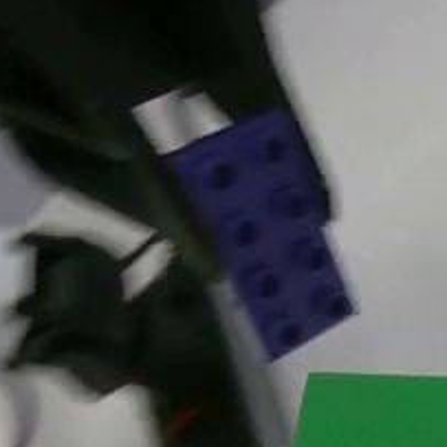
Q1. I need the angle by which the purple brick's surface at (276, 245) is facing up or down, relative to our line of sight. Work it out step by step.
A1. Normal (right, down, forward): [0.29, 0.16, -0.94]
Result: Down by 11 degrees

